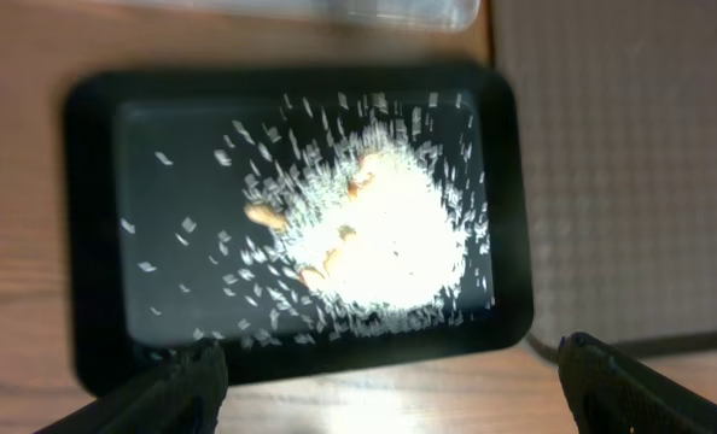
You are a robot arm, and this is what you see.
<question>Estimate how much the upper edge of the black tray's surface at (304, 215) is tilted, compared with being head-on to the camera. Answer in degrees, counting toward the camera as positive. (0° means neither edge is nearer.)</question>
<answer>-2</answer>
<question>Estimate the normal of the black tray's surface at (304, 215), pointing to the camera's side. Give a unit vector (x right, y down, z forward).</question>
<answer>[0.08, -0.04, -1.00]</answer>
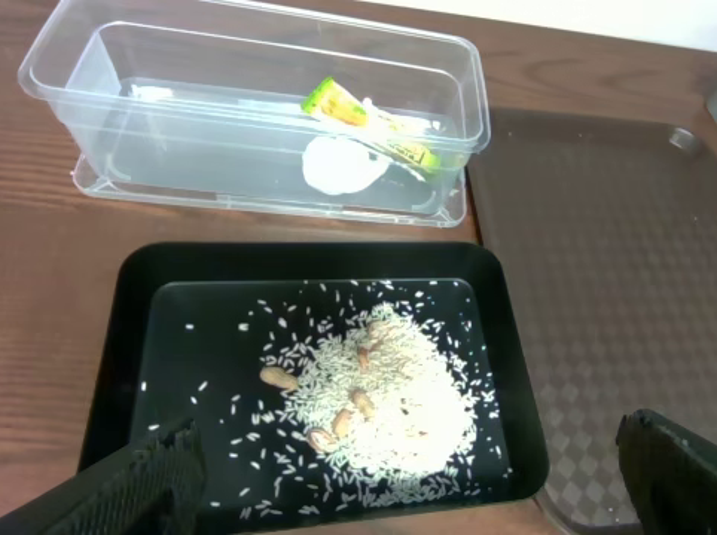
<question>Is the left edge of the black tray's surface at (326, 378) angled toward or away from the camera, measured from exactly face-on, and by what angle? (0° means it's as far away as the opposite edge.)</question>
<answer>toward by 2 degrees</answer>
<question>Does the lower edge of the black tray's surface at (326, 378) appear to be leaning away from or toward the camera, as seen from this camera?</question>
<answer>toward</answer>
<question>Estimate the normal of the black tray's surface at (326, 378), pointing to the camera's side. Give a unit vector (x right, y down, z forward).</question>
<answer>[0.09, -0.51, -0.85]</answer>
